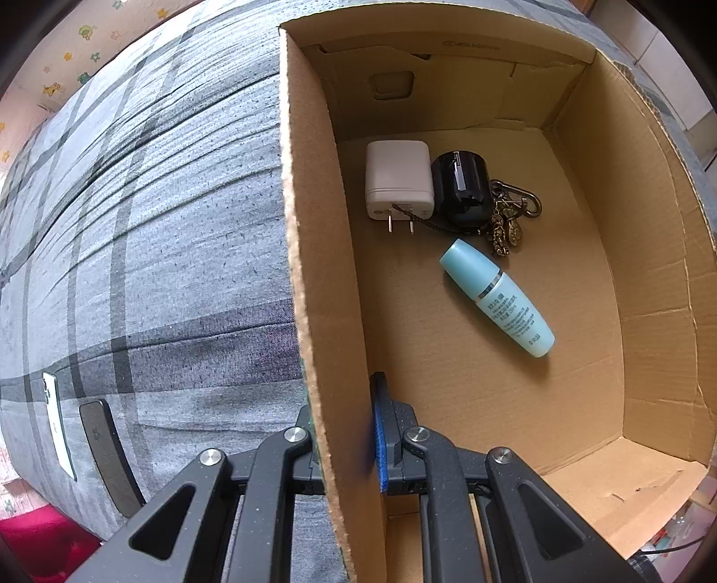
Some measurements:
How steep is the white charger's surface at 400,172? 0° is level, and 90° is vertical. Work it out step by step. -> Normal (right, down, forward): [-0.11, -0.19, -0.98]
Up: [-0.10, -0.17, -0.98]
Result: 1°
